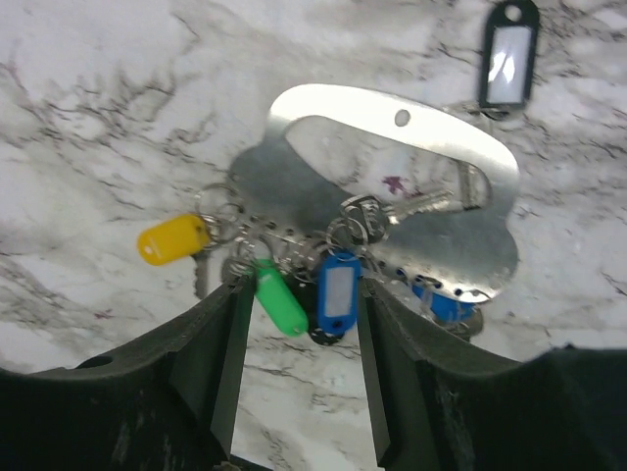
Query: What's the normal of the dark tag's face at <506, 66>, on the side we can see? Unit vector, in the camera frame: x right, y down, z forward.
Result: x=-0.21, y=0.28, z=-0.94
